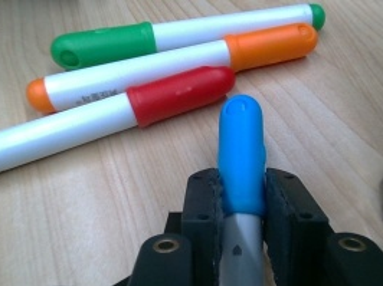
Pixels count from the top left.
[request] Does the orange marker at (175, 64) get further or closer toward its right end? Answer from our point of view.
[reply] further
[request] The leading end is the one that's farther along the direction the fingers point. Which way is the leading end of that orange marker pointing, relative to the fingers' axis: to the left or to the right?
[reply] to the right
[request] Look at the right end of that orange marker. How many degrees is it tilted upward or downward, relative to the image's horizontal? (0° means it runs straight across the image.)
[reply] upward by 12°
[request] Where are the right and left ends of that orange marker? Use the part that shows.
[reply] (317, 34) and (27, 96)
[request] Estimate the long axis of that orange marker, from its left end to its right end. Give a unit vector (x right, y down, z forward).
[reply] x=0.96, y=-0.26, z=0.13
